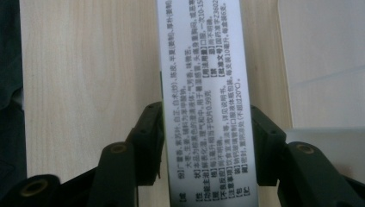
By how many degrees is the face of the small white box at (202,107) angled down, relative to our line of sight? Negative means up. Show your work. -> Normal (right, down, forward): (0.01, -0.04, -1.00)
Result: -1
